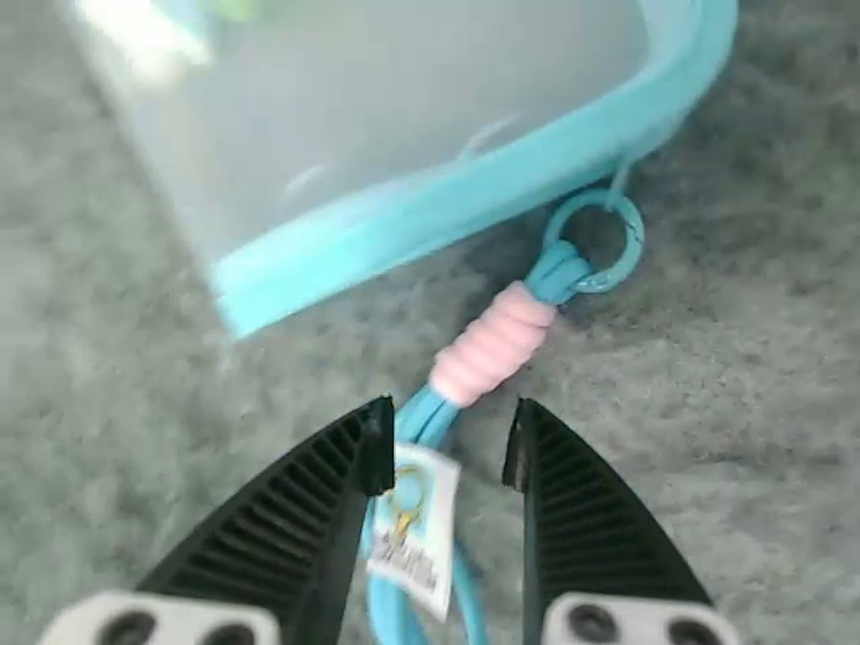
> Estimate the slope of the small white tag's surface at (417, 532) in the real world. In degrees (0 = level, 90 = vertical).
3°.
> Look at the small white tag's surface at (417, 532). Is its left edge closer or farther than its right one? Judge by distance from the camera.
Farther.
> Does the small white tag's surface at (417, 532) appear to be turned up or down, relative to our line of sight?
Down.
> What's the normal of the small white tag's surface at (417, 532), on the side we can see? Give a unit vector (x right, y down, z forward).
x=-0.25, y=0.20, z=-0.95
